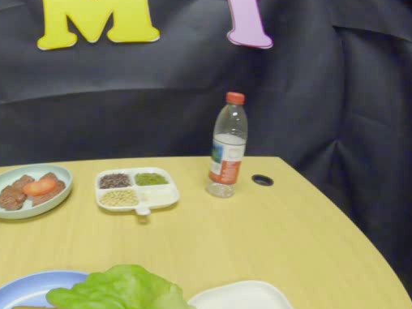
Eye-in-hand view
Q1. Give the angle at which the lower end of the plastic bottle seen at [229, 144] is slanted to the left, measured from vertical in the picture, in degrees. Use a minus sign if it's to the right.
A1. 8

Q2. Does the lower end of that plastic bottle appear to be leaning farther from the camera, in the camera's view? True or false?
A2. True.

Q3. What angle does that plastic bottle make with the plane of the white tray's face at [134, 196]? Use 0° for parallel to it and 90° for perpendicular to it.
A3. 84 deg.

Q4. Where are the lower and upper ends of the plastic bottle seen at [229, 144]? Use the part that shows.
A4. [219, 196] and [234, 92]

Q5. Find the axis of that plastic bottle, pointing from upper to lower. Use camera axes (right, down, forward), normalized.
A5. x=-0.13, y=0.95, z=0.27

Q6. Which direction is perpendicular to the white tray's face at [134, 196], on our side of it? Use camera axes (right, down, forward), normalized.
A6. x=0.14, y=-0.92, z=-0.37

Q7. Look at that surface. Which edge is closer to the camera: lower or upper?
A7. Lower.

